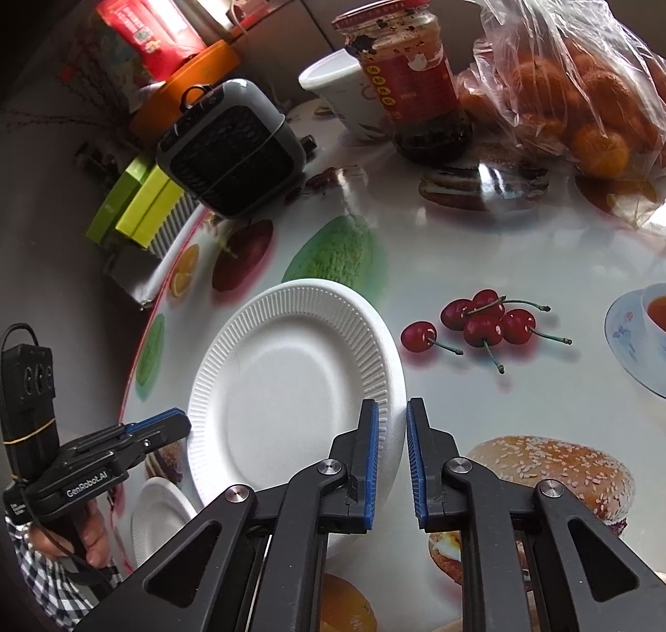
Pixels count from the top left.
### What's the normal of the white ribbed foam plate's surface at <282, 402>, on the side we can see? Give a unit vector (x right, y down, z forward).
x=-0.53, y=-0.40, z=-0.75

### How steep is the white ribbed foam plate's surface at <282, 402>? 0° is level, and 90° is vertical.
1°

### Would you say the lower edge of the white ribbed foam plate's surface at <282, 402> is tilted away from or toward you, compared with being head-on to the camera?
toward

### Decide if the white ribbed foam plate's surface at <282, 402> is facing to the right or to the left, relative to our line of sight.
left

